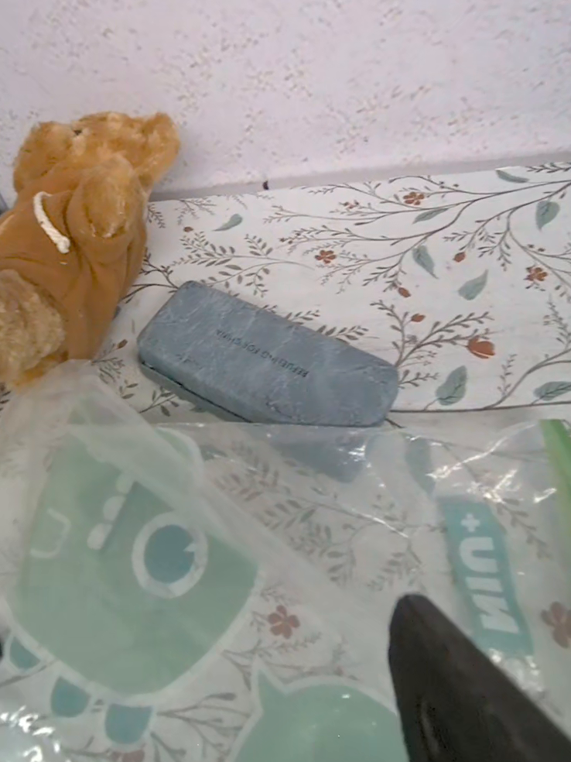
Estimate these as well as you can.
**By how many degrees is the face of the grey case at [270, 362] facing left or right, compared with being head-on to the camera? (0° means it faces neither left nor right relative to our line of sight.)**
Left by 6 degrees.

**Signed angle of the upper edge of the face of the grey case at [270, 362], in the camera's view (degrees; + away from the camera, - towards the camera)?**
36

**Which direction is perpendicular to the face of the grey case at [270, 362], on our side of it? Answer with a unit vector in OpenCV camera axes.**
[-0.07, -0.56, -0.83]

